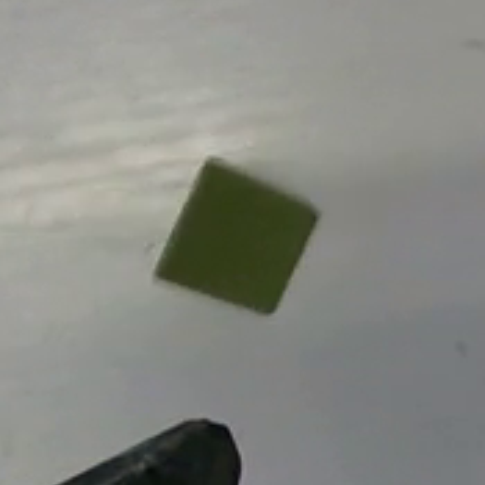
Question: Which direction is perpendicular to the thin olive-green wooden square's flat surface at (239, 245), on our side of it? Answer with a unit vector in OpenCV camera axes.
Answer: (0.60, 0.32, -0.73)

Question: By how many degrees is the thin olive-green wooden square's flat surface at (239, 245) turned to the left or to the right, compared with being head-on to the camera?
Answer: to the right by 39 deg

